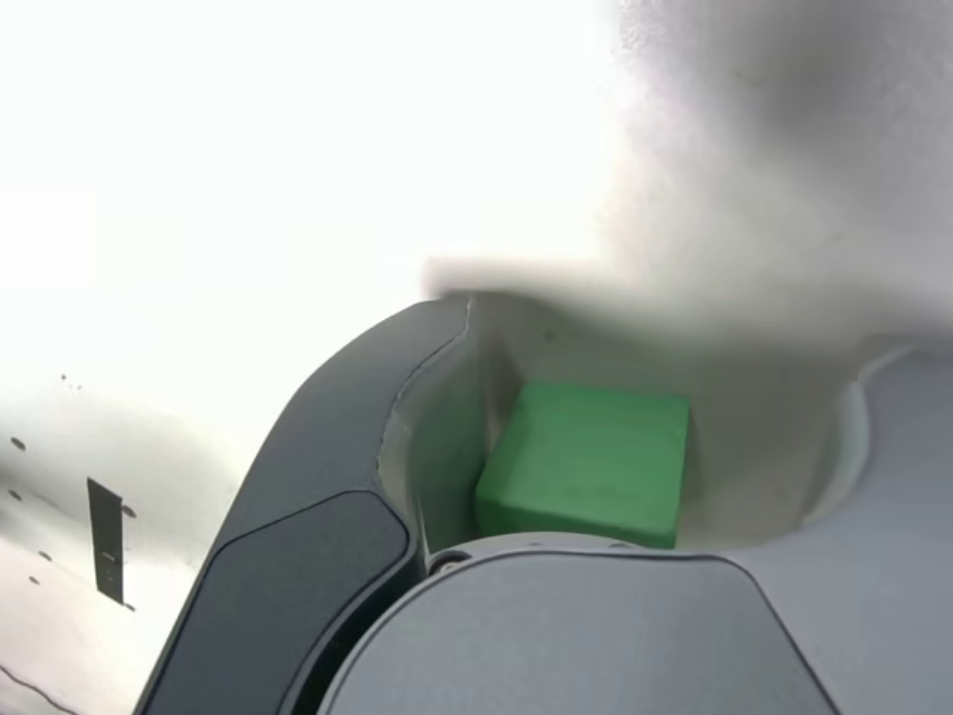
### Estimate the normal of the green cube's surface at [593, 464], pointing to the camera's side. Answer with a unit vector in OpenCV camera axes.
(-0.12, -0.78, -0.61)

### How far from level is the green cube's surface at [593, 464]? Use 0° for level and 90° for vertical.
87 degrees

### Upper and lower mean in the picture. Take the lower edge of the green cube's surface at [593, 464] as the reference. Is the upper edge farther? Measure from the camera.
Yes

